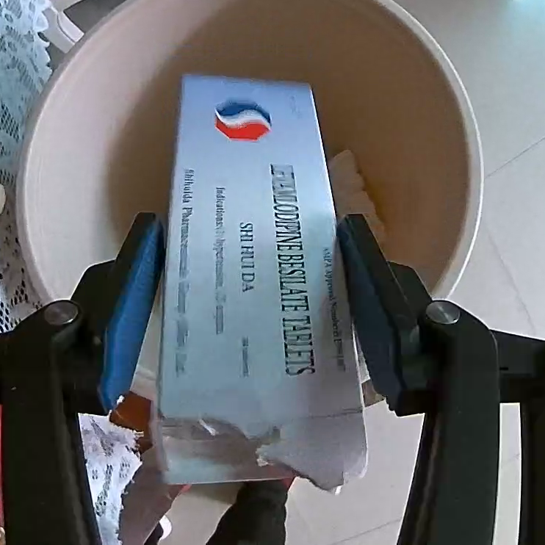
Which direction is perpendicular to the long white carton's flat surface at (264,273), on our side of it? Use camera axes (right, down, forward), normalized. (0.14, -0.40, -0.91)
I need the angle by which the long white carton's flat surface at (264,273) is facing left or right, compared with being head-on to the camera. Right by 8 deg.
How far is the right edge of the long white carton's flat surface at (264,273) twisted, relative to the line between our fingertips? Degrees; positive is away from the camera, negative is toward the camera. 5
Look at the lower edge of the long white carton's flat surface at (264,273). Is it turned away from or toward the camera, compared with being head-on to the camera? Toward the camera.
